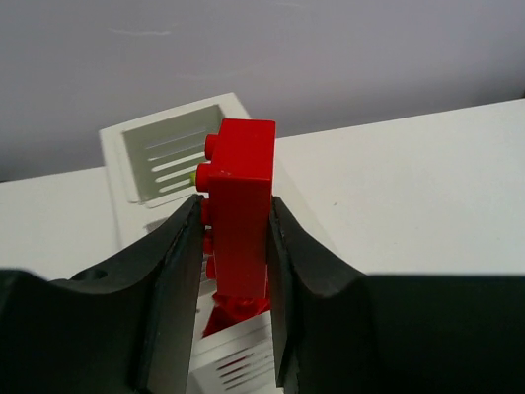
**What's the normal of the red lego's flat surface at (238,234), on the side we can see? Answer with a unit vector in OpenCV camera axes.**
[-0.08, 0.69, -0.72]

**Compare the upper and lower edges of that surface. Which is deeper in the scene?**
lower

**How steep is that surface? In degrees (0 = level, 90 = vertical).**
84°

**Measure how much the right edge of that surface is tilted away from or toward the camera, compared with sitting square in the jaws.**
5° toward

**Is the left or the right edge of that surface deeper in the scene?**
left

